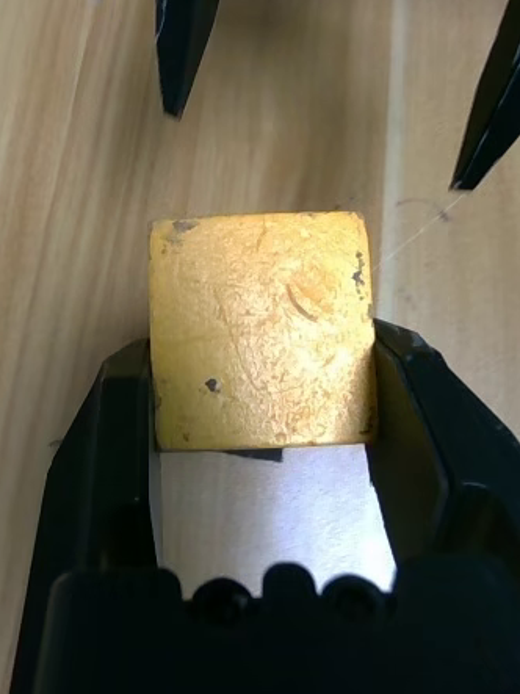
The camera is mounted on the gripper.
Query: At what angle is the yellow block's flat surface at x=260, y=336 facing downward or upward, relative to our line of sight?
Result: 6° up
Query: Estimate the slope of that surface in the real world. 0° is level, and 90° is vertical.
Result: 7°
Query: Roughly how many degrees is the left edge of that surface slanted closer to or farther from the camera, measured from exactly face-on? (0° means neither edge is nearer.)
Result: 7° closer
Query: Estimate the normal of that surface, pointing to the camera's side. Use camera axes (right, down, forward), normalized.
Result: (0.11, -0.09, -0.99)
